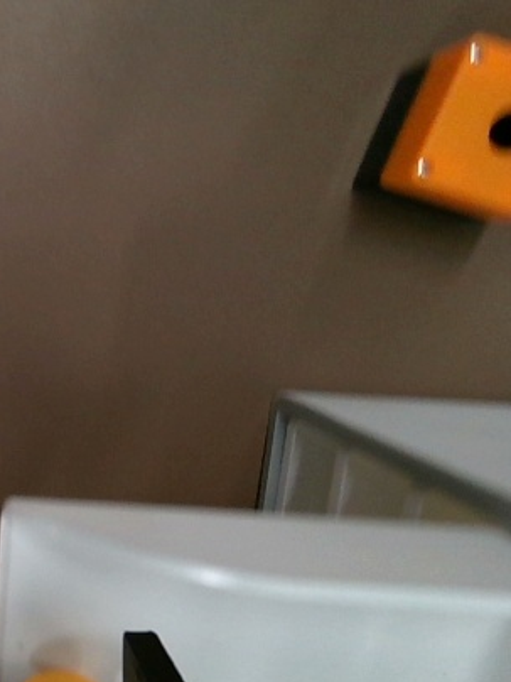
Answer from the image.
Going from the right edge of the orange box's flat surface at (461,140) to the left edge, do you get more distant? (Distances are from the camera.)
No.

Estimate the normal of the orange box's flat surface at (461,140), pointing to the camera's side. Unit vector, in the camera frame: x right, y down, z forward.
x=0.36, y=0.15, z=-0.92

